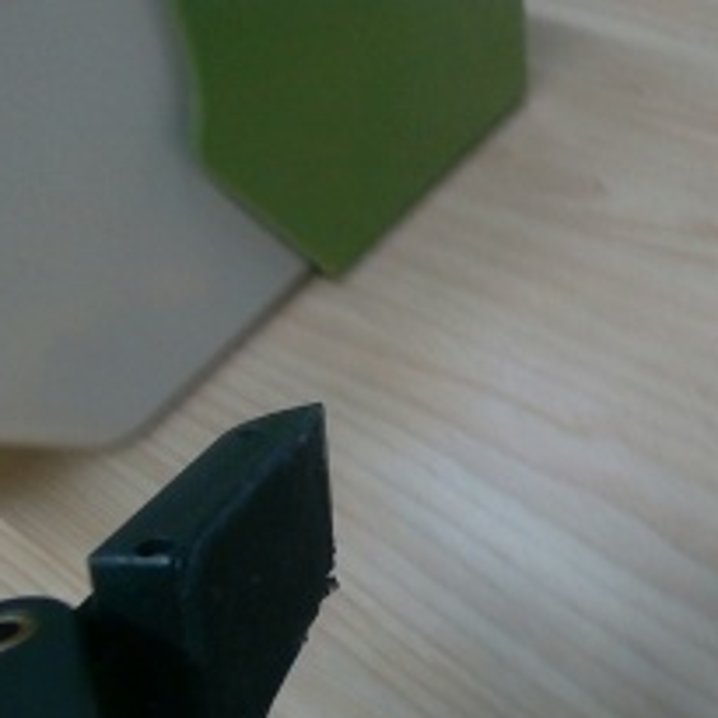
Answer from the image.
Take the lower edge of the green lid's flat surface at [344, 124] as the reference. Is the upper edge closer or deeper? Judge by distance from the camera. Closer
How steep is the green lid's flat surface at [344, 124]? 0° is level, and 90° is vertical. 90°
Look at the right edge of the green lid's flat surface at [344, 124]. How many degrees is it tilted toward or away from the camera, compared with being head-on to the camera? 48° away
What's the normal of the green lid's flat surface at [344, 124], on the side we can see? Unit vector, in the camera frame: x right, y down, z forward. [0.74, 0.38, -0.56]
